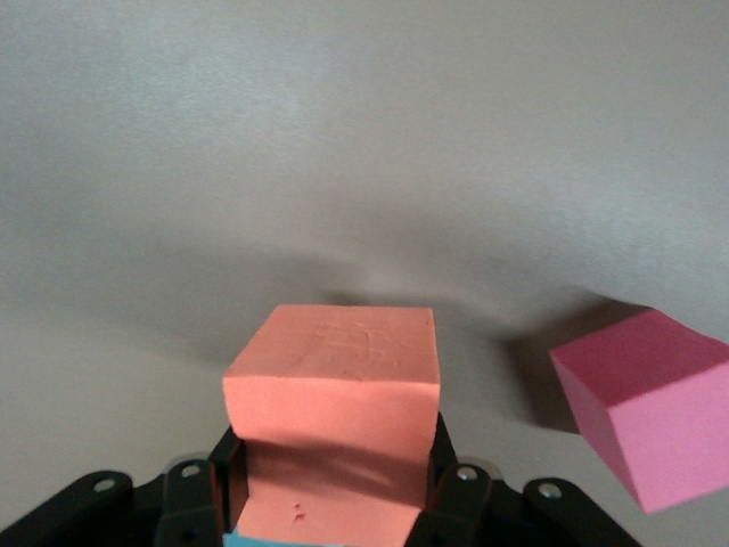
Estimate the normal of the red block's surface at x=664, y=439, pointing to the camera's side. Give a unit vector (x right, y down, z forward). [-0.01, 0.25, -0.97]
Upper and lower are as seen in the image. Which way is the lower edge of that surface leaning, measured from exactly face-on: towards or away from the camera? Away
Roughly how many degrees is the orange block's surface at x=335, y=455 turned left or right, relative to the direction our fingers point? Left by 5°
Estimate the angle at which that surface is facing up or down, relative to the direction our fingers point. Down by 14°
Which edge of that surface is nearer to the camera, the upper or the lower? Upper
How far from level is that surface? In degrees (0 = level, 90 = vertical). 6°
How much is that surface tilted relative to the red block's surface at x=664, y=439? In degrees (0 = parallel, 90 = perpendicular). 6°
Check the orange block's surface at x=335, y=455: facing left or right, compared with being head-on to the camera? Left
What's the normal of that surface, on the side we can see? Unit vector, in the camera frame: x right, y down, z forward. [-0.09, 0.31, -0.95]
